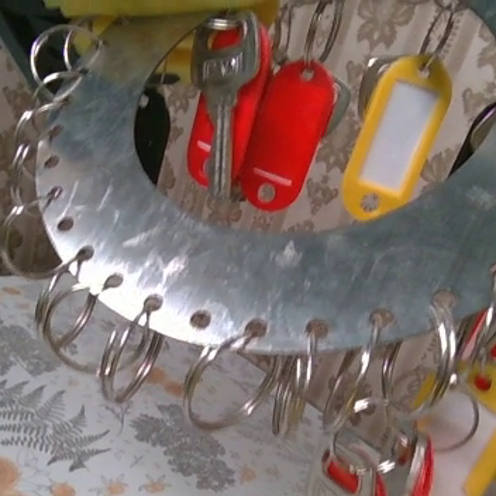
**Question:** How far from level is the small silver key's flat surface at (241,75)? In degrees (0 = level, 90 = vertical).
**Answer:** 84 degrees.

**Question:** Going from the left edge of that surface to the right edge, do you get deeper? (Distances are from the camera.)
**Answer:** No.

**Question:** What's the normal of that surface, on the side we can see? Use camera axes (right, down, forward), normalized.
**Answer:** [-0.38, 0.01, -0.92]

